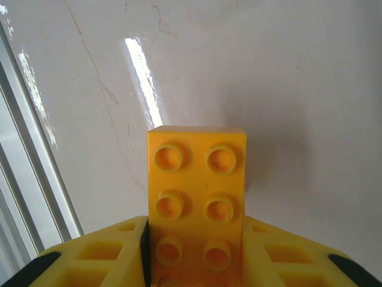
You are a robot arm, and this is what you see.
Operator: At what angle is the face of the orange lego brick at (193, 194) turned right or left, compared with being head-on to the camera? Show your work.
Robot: Normal (right, down, forward): x=-0.05, y=0.09, z=-0.99
Result: Left by 2 degrees
